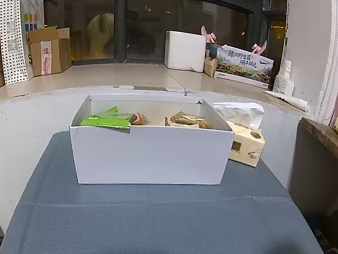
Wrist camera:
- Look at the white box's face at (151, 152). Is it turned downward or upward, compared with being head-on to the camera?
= Down.
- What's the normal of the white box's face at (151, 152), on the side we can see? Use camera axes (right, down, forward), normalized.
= [0.17, 0.42, -0.89]
